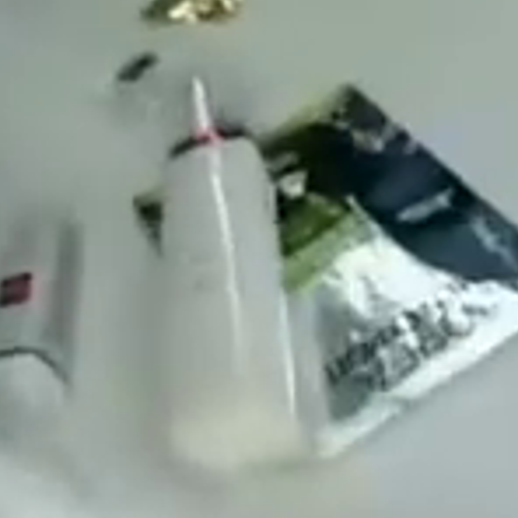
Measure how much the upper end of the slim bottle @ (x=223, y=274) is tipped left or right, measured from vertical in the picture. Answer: Left by 6 degrees.
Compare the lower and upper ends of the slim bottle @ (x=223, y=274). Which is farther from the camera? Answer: The upper end.
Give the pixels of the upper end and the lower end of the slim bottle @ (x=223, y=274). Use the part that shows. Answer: (x=208, y=77) and (x=249, y=469)
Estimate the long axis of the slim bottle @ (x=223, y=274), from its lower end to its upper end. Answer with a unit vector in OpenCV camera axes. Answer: (-0.11, -0.79, 0.61)
